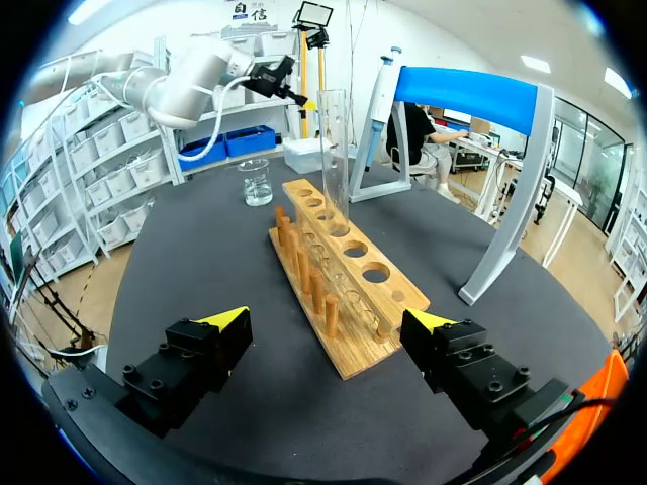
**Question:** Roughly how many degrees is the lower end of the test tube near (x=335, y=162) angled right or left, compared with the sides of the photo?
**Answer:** Right by 2 degrees

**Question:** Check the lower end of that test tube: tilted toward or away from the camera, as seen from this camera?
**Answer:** Away

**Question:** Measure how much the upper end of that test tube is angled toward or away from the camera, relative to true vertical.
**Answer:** Toward by 1 degree

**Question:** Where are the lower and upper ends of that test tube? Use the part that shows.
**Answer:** (x=337, y=236) and (x=332, y=89)

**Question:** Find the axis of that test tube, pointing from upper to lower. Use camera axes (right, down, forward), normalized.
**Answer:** (0.06, 0.75, 0.65)

